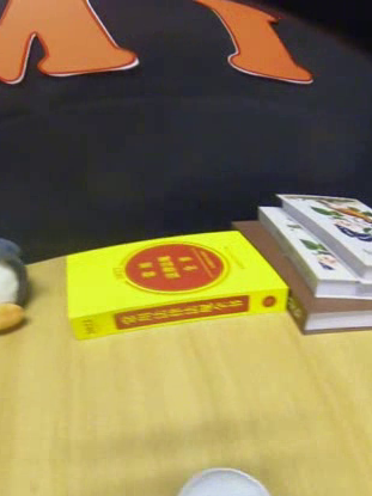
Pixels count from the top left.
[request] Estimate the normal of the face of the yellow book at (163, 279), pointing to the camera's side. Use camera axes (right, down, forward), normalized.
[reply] [-0.06, -0.88, -0.48]
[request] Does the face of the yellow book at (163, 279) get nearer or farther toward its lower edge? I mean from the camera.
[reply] Nearer
